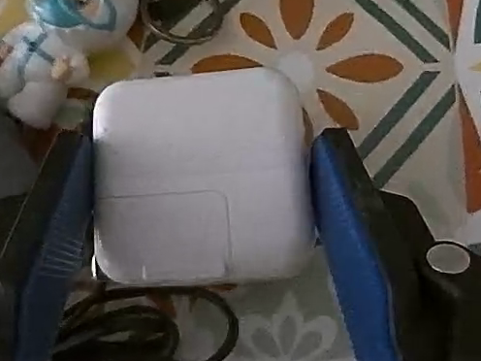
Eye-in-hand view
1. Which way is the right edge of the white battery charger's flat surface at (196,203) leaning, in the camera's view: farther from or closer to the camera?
Closer to the camera.
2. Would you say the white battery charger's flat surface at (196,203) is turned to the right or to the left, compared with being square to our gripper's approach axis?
To the left.
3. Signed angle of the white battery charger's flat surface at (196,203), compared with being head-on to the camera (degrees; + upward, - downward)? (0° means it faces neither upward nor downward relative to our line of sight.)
2
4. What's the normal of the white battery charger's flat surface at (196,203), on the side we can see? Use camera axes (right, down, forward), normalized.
x=-0.13, y=-0.08, z=-0.99
